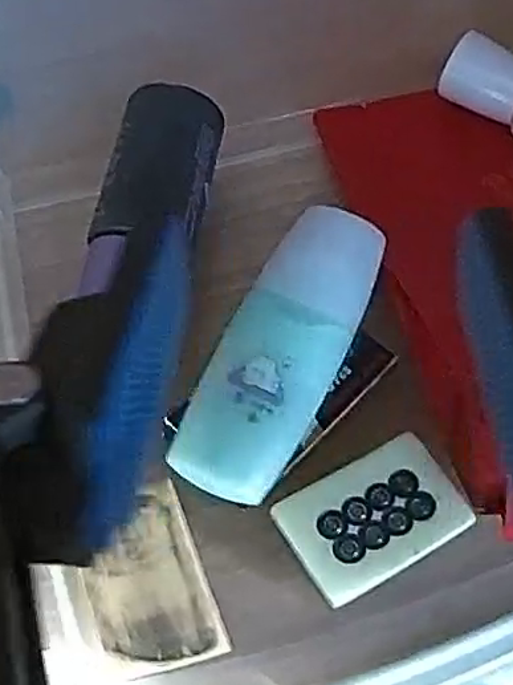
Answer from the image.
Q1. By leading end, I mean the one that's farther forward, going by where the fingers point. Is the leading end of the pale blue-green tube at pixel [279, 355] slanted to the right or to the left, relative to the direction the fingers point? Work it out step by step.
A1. Ends: upper [348, 211]; lower [208, 495]
Axis, lower to upper (right, down, forward): x=0.42, y=-0.82, z=0.39
Fingers: x=0.06, y=-0.61, z=0.79
Result: to the right

